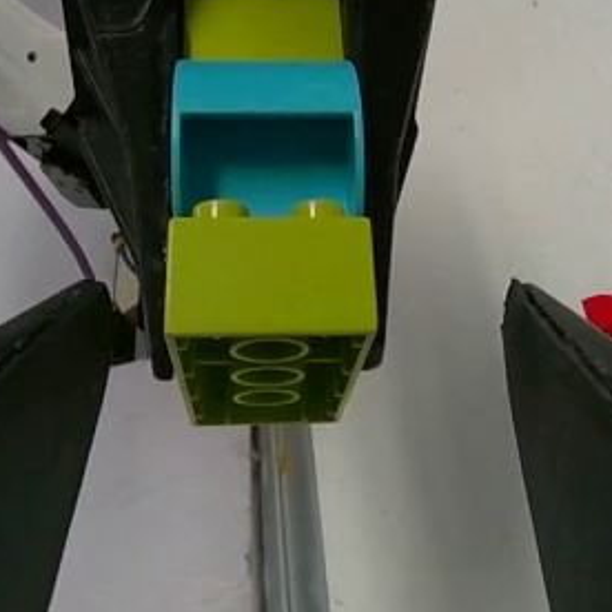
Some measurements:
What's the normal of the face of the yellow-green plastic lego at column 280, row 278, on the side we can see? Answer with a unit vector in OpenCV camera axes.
(0.06, -0.29, -0.96)
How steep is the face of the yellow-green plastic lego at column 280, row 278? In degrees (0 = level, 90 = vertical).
41°.
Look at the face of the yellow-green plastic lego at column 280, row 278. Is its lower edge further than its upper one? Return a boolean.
False
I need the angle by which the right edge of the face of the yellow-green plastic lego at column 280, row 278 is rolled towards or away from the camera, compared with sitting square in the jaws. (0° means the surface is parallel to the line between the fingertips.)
Away by 6°.
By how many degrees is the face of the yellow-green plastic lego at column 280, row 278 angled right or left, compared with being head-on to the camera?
Right by 2°.
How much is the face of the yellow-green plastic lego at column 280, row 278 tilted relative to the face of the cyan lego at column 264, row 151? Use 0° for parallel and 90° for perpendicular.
13°.
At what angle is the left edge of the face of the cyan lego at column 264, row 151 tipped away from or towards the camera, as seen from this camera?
Towards by 3°.
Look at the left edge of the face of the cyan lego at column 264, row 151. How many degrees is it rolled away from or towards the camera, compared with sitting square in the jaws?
Towards by 8°.
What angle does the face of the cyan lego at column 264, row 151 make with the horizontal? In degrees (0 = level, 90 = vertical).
49°.
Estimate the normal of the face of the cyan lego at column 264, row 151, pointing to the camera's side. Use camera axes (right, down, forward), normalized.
(0.09, -0.06, -0.99)
